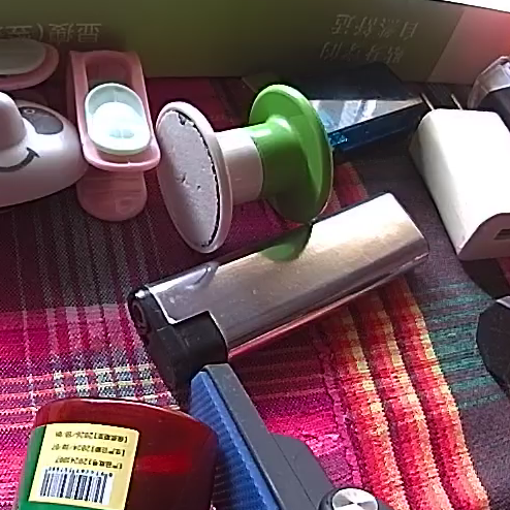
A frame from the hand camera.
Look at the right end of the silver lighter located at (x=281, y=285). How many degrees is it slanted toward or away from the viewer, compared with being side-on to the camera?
36 degrees away

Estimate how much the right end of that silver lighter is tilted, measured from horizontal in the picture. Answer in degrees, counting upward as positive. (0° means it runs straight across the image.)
25

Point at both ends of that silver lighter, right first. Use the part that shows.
(x=417, y=219) and (x=143, y=346)

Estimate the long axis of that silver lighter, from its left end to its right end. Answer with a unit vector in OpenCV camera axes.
(0.78, -0.32, 0.53)

